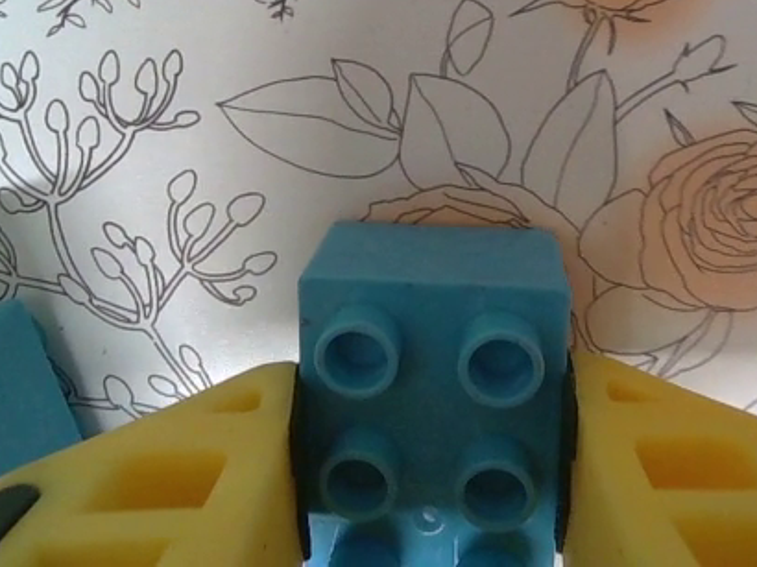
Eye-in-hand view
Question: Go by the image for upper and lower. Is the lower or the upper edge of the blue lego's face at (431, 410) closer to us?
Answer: Upper

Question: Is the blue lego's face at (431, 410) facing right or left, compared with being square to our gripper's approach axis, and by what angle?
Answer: Left by 5 degrees

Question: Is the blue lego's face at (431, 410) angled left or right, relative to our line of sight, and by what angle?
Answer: Left by 4 degrees

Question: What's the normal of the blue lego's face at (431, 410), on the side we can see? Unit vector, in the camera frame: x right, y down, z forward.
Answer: (-0.13, 0.38, -0.91)

